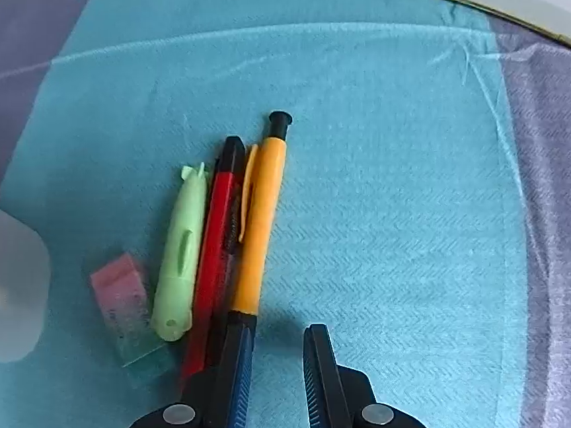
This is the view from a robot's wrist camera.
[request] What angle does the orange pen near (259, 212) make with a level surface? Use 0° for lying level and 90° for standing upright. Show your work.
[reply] Ends: lower (242, 313); upper (276, 110)
Axis, upper to lower (right, down, forward): [-0.13, 0.93, -0.35]
Up: [-0.15, -0.37, -0.91]
Result: 0 deg
